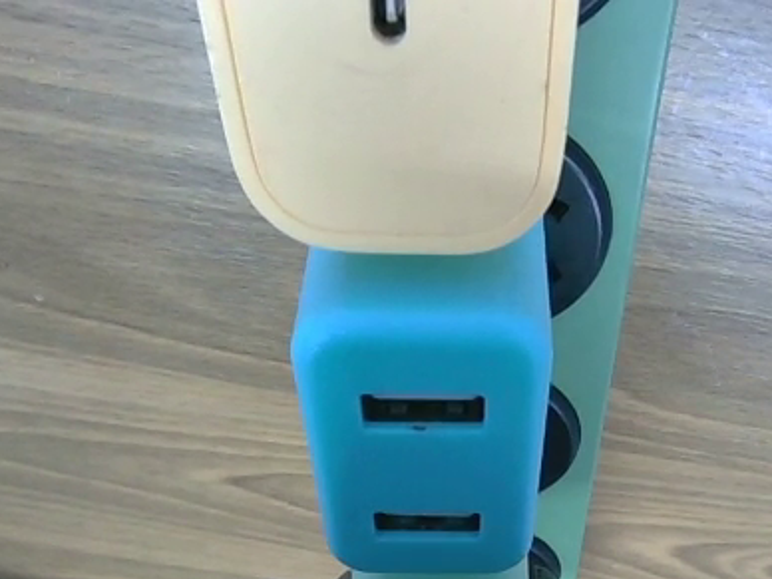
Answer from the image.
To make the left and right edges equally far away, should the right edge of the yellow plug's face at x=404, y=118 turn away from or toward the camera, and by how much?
turn it away from the camera by 4 deg

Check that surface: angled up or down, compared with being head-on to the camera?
down

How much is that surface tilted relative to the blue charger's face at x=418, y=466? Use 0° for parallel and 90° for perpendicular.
1 deg

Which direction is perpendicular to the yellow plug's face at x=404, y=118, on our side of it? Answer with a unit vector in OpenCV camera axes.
x=-0.07, y=0.54, z=-0.84

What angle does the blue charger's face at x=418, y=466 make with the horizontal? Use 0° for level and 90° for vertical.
3 deg

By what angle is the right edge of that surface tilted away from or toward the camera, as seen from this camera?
toward by 3 deg

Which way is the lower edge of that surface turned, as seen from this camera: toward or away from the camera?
away

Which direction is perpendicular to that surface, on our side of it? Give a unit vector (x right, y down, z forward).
x=-0.07, y=0.55, z=-0.83

